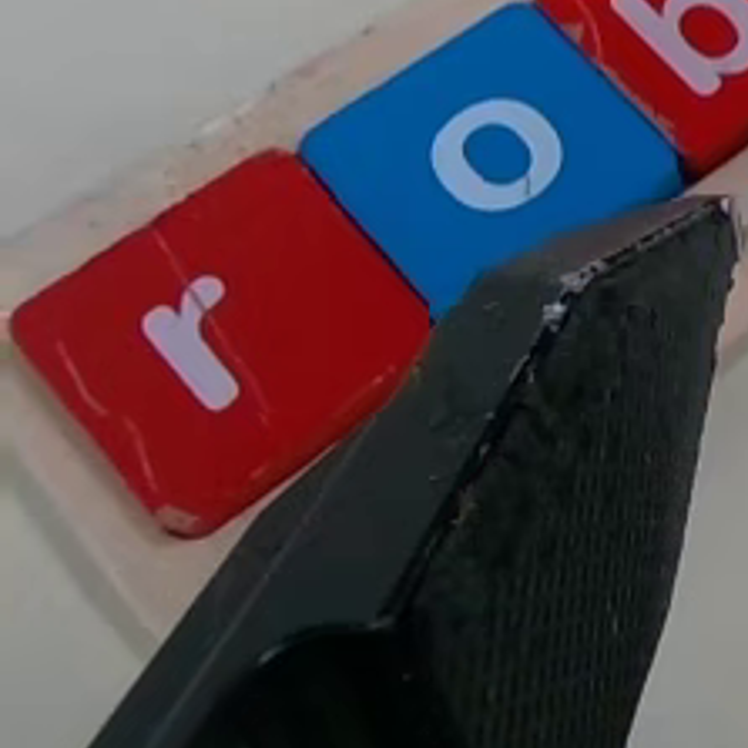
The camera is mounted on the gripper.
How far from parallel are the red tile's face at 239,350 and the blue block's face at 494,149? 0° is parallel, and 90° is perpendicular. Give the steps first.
Normal (right, down, forward): [-0.29, -0.26, -0.92]
Other normal: [-0.25, -0.27, -0.93]
Result: 2°

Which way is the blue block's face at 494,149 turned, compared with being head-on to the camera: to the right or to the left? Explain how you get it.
Normal (right, down, forward): [-0.25, -0.27, -0.93]
Result: Left

